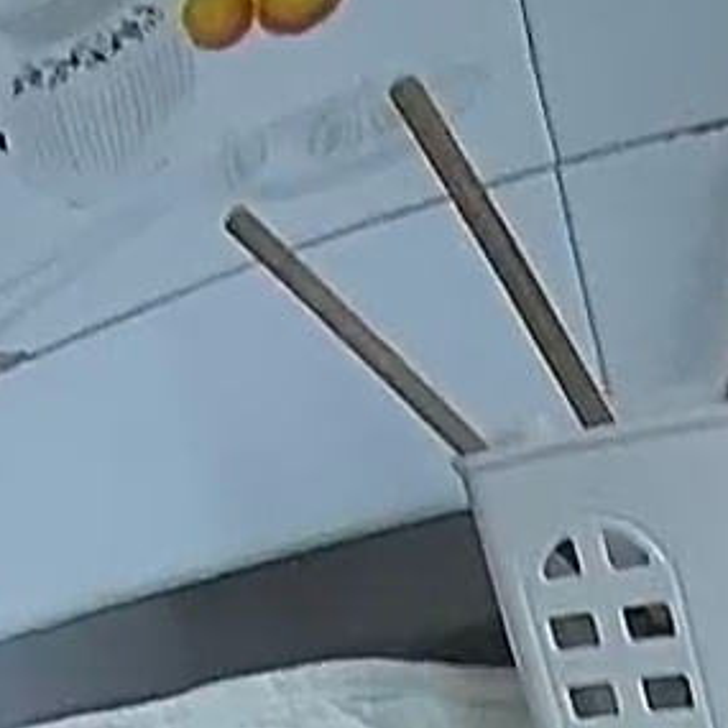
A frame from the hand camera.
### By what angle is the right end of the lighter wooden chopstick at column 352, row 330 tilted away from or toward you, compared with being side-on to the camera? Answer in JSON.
{"direction": "away", "degrees": 7}

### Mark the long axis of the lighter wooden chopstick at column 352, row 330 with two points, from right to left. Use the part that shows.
column 478, row 451 and column 227, row 211

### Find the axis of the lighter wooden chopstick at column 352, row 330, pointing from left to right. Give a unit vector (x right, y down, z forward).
[0.71, 0.69, 0.13]

